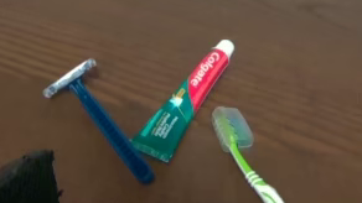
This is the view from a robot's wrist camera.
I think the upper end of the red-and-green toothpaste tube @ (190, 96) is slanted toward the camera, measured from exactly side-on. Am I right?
No.
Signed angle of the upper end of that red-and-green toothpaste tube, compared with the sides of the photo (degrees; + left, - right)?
-37
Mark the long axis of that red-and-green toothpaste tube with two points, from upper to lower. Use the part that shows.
(230, 41) and (146, 155)
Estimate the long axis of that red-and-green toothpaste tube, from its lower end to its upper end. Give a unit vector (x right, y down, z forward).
(0.49, -0.65, 0.58)
